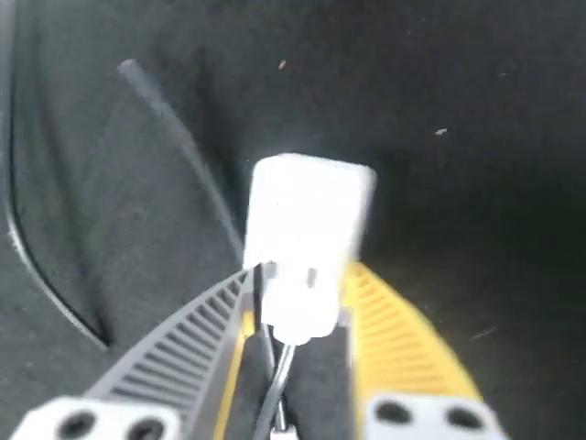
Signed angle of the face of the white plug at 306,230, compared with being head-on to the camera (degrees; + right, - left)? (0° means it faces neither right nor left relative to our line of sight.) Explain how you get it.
Normal (right, down, forward): [-0.21, 0.23, -0.95]
Result: -11
